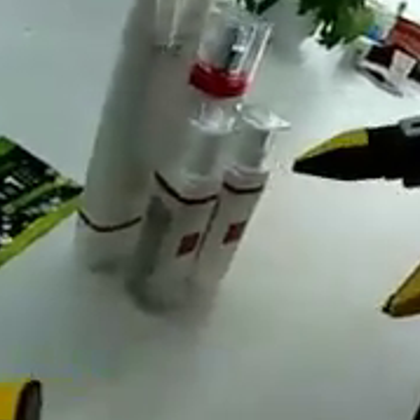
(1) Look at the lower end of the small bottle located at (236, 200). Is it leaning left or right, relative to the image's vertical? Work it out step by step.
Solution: Ends: lower (205, 290); upper (267, 111)
Result: left
